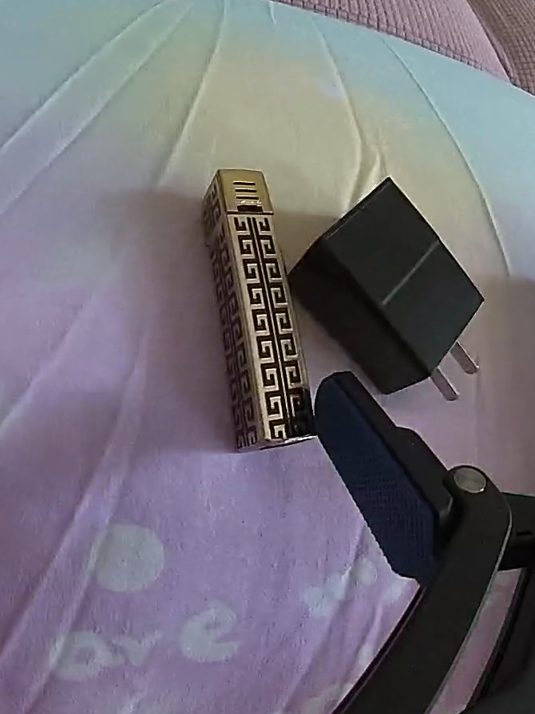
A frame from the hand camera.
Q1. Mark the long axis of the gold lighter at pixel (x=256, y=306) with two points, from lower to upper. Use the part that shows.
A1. (x=280, y=445) and (x=223, y=169)

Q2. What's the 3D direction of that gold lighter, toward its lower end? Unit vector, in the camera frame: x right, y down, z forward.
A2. (0.20, 0.95, -0.25)

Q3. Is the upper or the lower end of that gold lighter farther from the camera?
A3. Upper.

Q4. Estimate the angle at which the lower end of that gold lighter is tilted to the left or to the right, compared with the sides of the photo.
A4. 12° right.

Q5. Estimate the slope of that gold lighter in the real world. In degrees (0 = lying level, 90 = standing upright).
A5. 1°.

